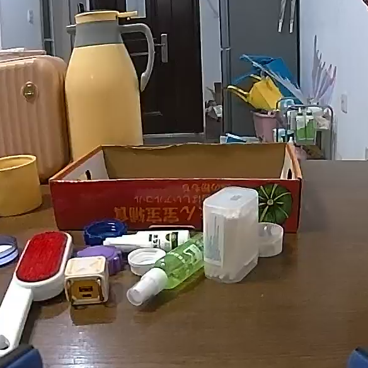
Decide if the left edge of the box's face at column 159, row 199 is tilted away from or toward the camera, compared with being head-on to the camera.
Away.
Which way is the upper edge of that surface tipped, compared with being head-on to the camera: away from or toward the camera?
Toward.
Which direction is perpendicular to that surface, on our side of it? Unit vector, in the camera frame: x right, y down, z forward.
[-0.14, 0.32, -0.94]
